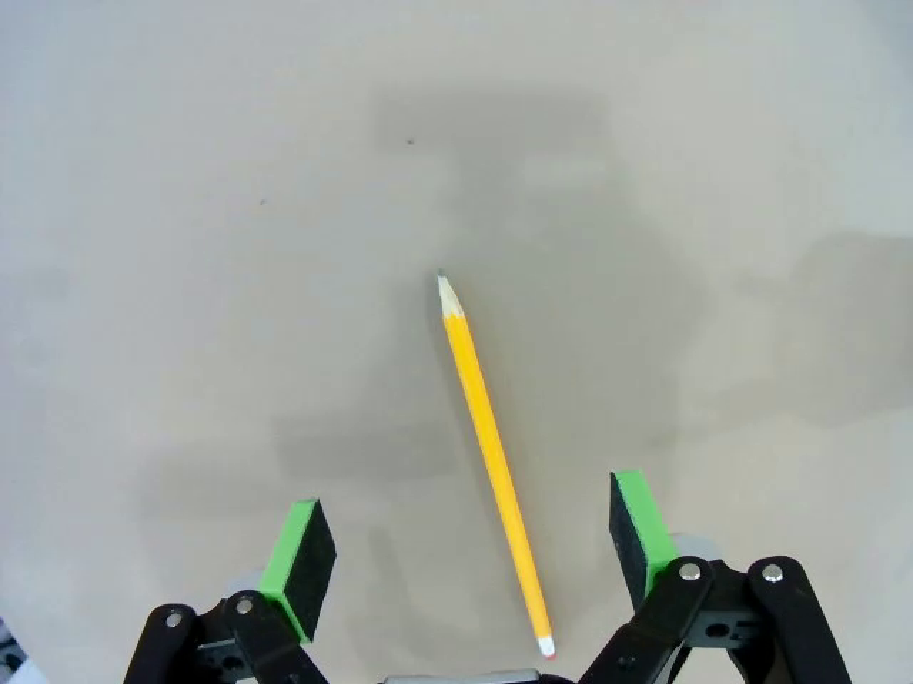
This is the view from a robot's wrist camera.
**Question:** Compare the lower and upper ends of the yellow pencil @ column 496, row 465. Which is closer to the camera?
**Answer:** the upper end

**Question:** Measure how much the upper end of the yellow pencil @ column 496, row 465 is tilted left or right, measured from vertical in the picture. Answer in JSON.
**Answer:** {"direction": "left", "degrees": 16}

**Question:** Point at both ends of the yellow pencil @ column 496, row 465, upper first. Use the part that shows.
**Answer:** column 441, row 272 and column 551, row 658

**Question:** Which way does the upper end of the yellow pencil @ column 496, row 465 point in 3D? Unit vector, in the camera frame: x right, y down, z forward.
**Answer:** x=-0.27, y=-0.93, z=-0.24

